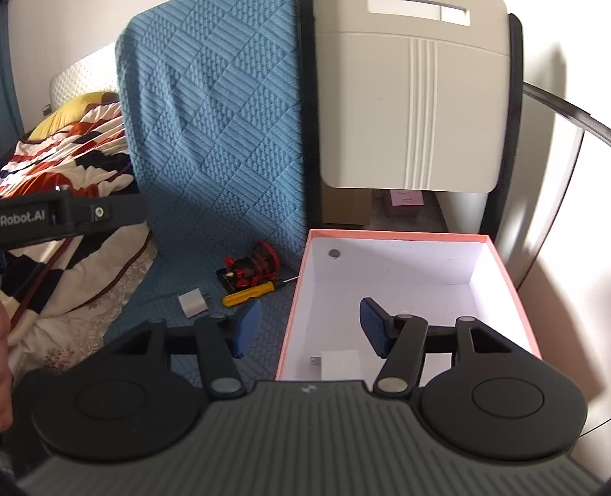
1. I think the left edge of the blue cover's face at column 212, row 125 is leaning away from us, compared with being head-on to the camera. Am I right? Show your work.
Normal (right, down, forward): (-0.20, 0.56, -0.80)
Result: yes
